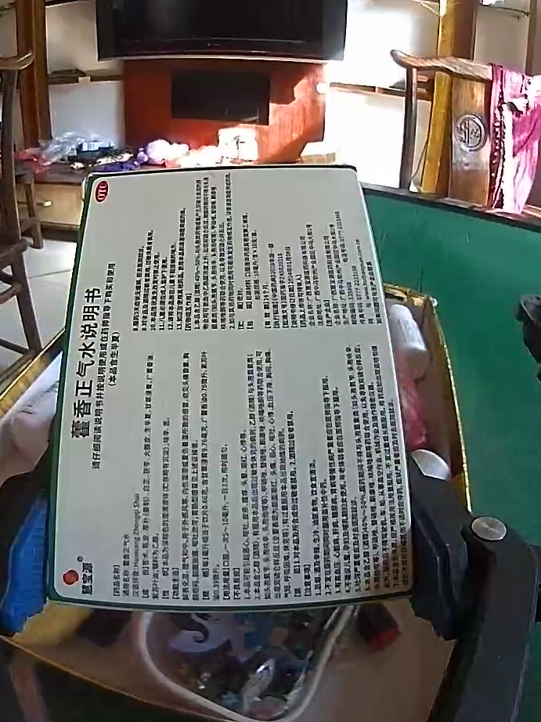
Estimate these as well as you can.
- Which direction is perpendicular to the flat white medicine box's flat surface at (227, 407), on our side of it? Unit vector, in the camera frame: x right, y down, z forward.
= (0.08, -0.31, -0.95)
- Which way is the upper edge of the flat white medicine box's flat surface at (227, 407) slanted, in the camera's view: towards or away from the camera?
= Away from the camera
